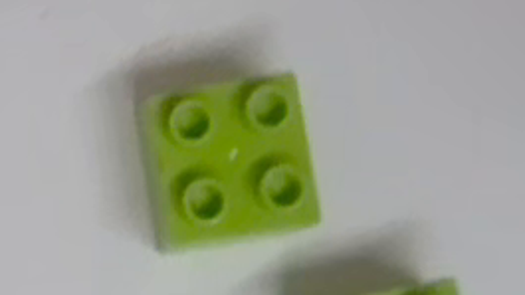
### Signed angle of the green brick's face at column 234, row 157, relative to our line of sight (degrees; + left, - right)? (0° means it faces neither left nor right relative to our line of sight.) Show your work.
Normal (right, down, forward): [0.30, -0.15, -0.94]
Result: -17

